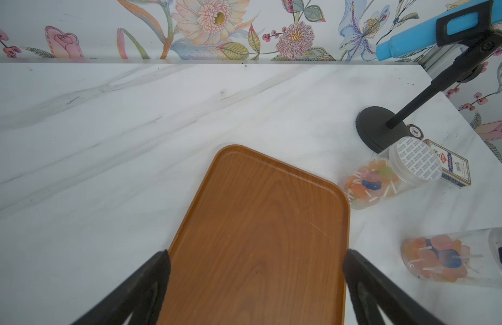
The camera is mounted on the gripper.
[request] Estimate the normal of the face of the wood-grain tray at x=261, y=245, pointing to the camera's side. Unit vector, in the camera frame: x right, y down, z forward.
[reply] [0.15, -0.44, -0.89]
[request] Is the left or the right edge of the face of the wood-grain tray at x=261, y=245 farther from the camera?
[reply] right
